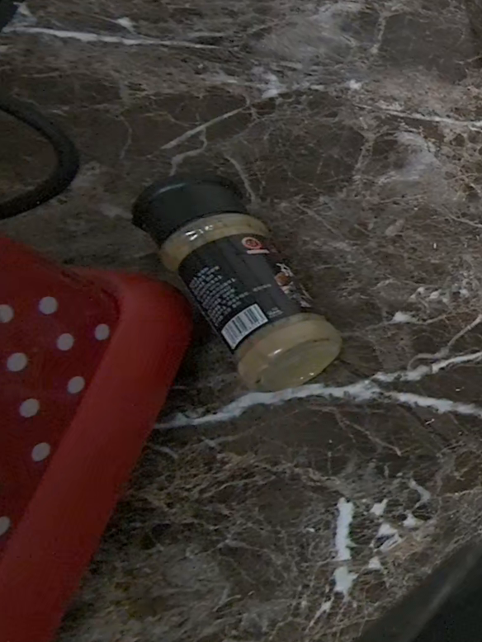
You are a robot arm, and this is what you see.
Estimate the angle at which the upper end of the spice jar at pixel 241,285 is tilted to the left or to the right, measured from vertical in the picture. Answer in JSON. {"direction": "left", "degrees": 32}
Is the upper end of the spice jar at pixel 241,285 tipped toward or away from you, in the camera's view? Away
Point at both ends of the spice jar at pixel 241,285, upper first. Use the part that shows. 172,177 and 303,383
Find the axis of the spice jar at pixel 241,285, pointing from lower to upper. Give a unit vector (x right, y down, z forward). (-0.40, -0.78, 0.48)
